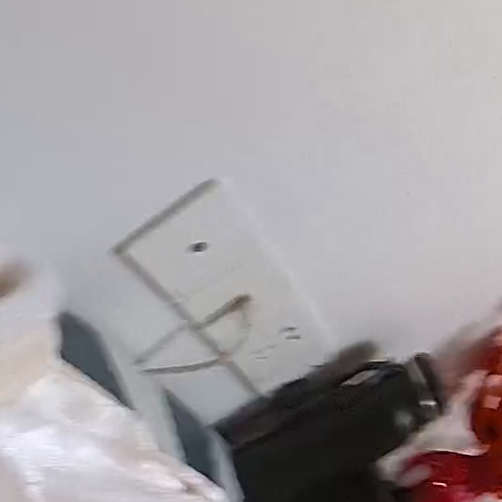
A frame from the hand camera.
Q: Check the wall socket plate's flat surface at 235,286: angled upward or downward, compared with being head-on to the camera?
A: Downward
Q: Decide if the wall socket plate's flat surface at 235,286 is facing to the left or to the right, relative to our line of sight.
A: To the right
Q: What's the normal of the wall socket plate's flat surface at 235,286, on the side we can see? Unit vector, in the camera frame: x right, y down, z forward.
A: [0.40, 0.66, -0.64]
